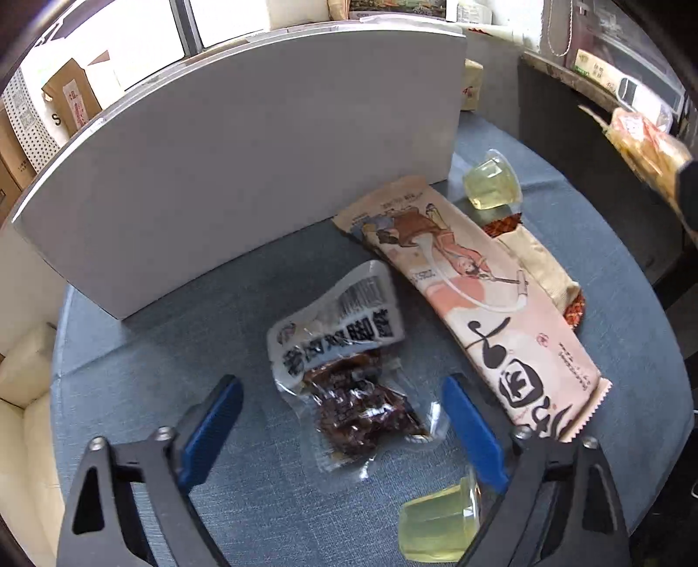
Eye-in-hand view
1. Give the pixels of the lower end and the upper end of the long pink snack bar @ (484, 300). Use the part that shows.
(574, 436) and (368, 180)
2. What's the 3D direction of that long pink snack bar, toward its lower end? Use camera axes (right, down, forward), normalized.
(0.45, 0.71, -0.54)
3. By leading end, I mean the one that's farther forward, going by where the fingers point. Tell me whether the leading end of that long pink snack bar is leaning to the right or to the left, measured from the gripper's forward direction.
left
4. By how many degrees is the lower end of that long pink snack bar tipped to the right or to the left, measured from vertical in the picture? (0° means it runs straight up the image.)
39 deg right
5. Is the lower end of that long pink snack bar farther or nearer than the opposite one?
nearer
